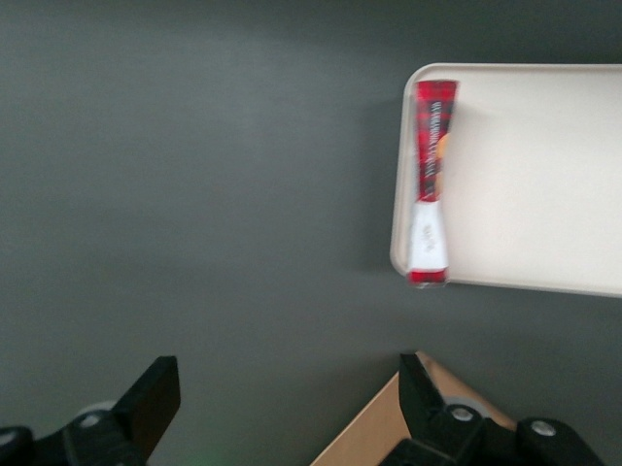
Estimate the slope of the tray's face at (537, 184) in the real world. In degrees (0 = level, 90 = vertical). 0°.
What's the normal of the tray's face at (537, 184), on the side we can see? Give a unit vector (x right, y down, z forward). x=-0.17, y=0.17, z=-0.97
